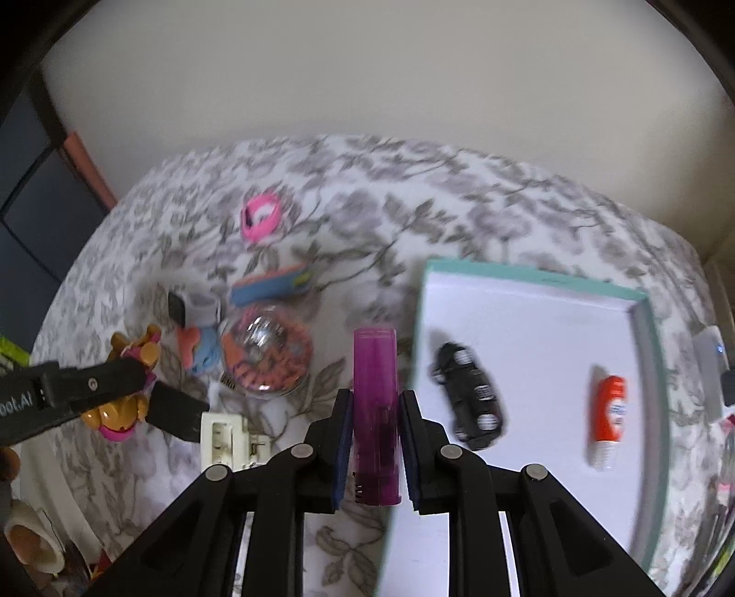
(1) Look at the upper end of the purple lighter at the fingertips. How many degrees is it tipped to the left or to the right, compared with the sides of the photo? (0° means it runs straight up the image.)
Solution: 1 degree left
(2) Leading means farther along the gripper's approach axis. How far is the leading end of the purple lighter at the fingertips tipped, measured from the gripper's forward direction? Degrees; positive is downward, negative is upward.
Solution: -55
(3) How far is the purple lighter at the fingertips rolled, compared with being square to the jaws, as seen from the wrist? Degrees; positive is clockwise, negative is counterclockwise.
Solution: -1
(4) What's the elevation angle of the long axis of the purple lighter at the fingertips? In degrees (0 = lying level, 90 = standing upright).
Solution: 7 degrees
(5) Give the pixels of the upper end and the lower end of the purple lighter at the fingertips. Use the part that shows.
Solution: (374, 327) and (378, 505)
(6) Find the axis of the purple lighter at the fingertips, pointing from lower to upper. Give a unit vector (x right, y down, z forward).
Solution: [-0.01, -0.90, 0.43]
